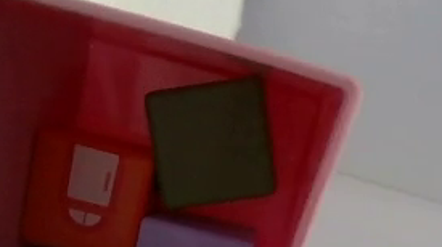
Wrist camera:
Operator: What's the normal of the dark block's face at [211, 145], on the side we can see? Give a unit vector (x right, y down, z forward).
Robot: x=-0.16, y=0.12, z=-0.98
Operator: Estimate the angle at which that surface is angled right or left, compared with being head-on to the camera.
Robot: left by 10 deg
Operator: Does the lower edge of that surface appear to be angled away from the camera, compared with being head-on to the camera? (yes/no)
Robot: yes
